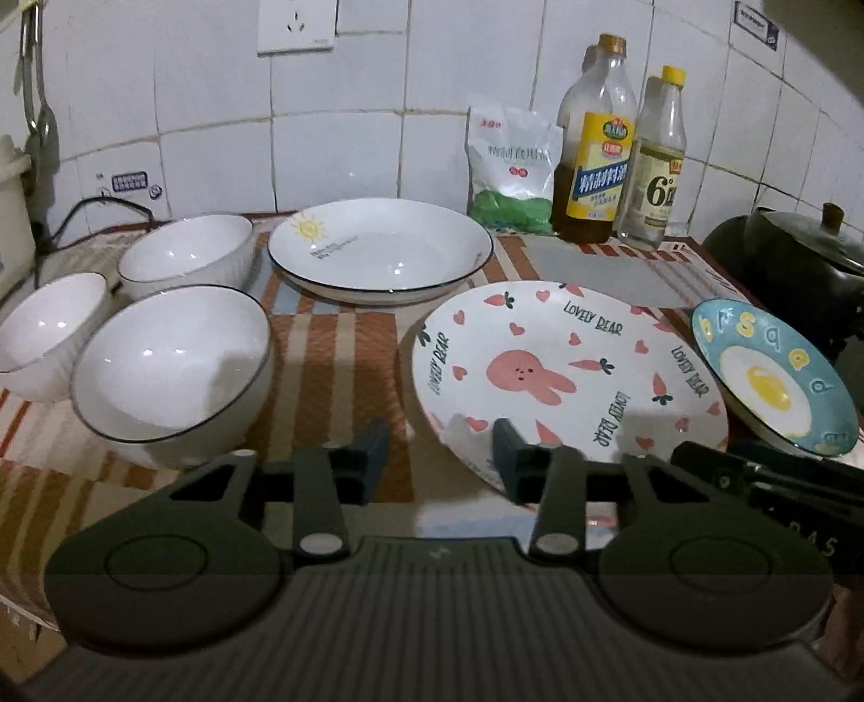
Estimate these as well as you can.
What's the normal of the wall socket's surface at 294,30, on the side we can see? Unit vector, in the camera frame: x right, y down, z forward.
[0.12, 0.65, -0.75]

